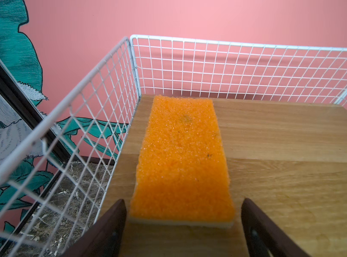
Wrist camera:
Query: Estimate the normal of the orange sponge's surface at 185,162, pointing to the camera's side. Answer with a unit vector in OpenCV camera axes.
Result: x=0.03, y=-0.70, z=-0.71
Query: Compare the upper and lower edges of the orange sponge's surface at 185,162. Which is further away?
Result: The upper edge.
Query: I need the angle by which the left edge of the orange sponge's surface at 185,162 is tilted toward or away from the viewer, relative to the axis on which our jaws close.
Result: 4 degrees toward the viewer.
